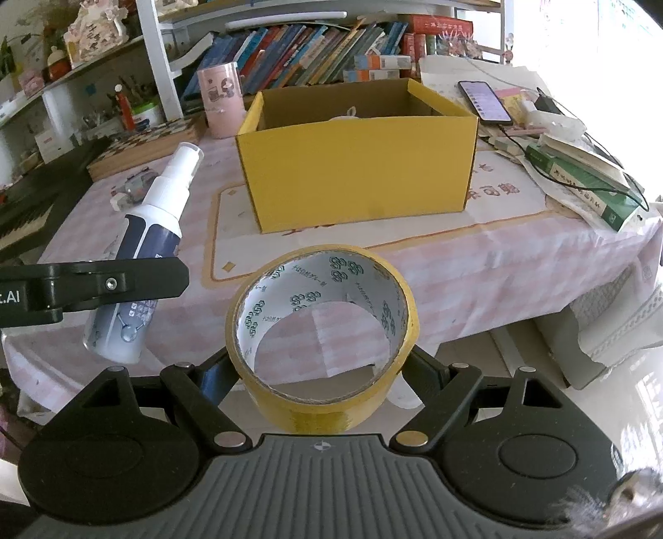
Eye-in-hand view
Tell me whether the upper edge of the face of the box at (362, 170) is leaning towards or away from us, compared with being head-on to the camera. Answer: towards us
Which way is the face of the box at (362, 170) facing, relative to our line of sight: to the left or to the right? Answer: to the right
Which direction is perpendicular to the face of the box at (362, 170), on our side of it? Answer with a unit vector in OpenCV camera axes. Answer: x=0.11, y=0.71, z=-0.70
